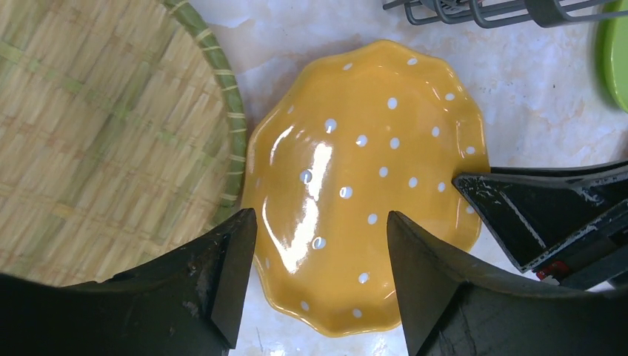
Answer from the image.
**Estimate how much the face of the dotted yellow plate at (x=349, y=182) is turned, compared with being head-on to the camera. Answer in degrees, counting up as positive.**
-13

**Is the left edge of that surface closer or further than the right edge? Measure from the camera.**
Closer.

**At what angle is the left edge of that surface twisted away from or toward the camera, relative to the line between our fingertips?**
Toward by 25°.

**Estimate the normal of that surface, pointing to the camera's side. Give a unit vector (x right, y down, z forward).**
[0.41, 0.18, -0.89]

